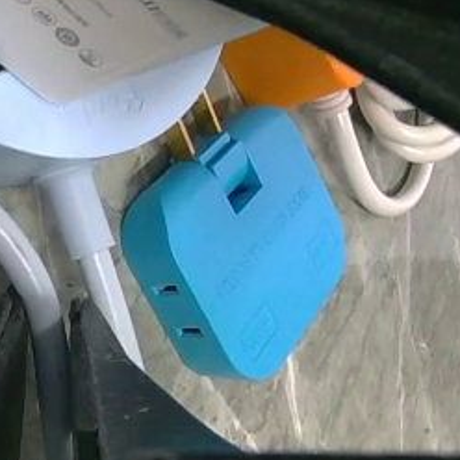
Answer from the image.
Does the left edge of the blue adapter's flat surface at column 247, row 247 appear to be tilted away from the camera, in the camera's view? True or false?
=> False.
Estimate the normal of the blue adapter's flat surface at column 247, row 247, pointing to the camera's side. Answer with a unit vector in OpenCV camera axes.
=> (0.75, -0.11, -0.65)
